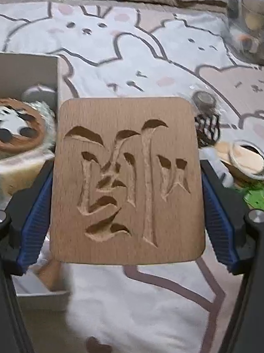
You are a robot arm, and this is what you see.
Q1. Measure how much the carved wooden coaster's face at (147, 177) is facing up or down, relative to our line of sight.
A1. 11° up

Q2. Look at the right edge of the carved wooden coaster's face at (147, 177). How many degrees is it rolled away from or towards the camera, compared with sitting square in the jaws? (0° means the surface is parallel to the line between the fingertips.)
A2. 1° towards the camera

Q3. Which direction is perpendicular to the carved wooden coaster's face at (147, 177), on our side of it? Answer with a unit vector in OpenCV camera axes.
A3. x=0.03, y=-0.19, z=-0.98

